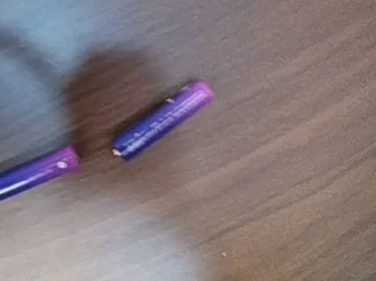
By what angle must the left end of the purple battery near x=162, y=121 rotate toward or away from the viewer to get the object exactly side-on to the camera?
turn it away from the viewer by 8 degrees
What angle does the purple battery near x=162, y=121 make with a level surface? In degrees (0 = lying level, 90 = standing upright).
2 degrees
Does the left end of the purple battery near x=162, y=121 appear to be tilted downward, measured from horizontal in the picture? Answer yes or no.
yes
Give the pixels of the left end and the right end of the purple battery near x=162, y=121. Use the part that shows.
x=115, y=154 and x=208, y=86
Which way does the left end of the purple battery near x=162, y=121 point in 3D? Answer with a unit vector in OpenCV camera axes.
(-0.80, 0.58, -0.16)
